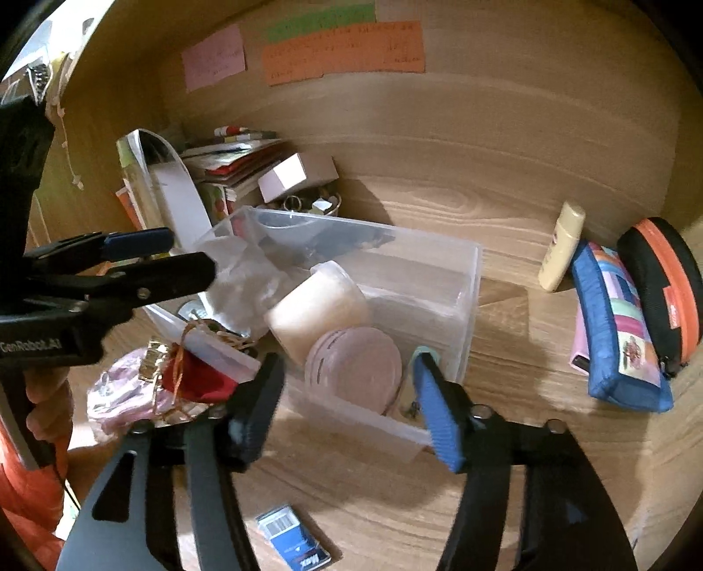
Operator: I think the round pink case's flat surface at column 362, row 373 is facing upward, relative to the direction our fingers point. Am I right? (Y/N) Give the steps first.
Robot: Normal (right, down, forward): (0.57, -0.19, -0.80)
Fingers: (-0.02, -0.22, 0.97)
Result: Y
